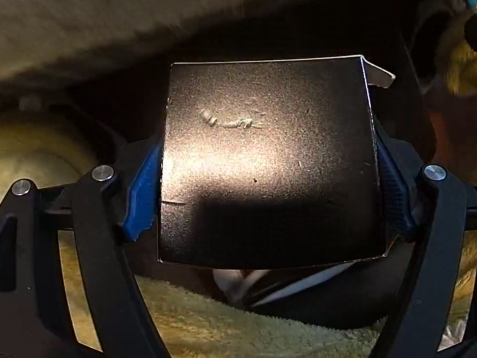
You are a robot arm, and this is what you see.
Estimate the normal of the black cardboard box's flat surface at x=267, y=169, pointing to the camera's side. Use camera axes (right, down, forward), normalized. [-0.12, -0.12, -0.98]
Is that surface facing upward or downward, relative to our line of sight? Upward
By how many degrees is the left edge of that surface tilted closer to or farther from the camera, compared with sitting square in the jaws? Farther from the camera by 2 degrees
